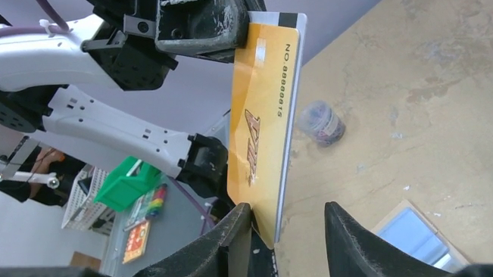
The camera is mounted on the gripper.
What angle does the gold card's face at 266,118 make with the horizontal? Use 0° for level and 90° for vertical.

32°.

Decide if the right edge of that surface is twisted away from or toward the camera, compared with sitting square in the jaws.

Toward.

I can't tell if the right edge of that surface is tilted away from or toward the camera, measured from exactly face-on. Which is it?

Toward.

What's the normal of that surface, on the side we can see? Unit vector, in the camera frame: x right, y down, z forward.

x=-0.88, y=0.01, z=-0.47

